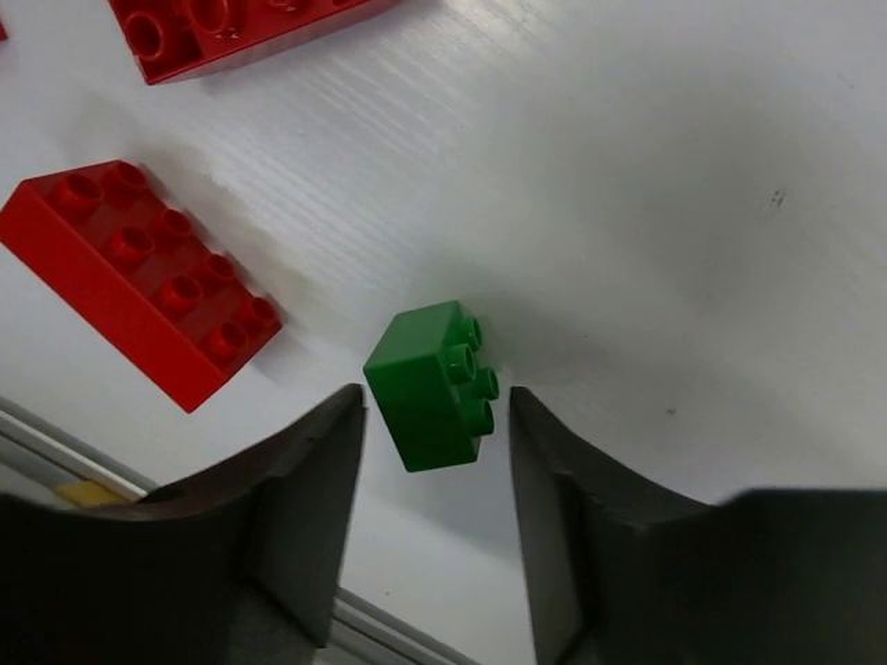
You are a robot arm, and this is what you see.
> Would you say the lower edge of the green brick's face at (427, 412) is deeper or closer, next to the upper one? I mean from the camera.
Deeper.
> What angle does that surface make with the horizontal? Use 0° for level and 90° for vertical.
2°.
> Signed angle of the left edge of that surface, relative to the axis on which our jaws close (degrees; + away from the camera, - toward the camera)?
7
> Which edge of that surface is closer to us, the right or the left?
Right.
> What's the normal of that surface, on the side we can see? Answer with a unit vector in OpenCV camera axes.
x=-0.15, y=0.44, z=-0.89
